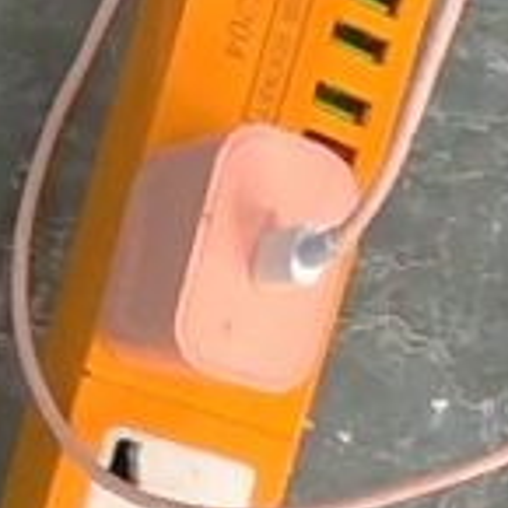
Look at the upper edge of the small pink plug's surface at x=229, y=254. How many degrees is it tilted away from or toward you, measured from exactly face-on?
1° away
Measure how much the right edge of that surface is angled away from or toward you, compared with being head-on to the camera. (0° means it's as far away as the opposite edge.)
21° away
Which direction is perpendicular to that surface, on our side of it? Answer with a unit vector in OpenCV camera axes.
(0.37, -0.02, -0.93)
